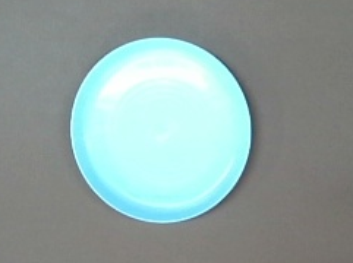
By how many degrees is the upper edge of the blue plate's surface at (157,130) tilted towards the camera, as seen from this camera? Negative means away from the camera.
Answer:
3
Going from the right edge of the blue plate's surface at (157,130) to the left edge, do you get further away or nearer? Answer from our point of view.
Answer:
Further away.
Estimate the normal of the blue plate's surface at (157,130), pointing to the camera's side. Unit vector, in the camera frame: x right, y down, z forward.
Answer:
[-0.16, 0.05, -0.99]
